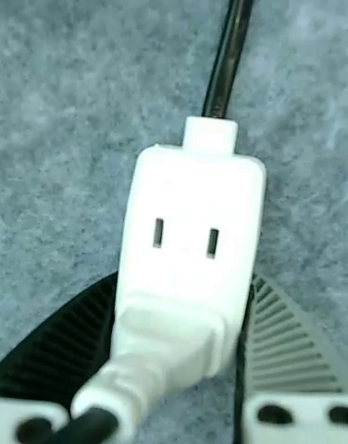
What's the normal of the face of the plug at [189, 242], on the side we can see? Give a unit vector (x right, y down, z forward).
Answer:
x=-0.16, y=0.19, z=-0.97
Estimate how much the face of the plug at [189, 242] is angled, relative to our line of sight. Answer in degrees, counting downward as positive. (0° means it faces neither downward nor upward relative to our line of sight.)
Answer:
14
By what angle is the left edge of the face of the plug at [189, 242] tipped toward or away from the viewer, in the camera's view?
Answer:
8 deg away
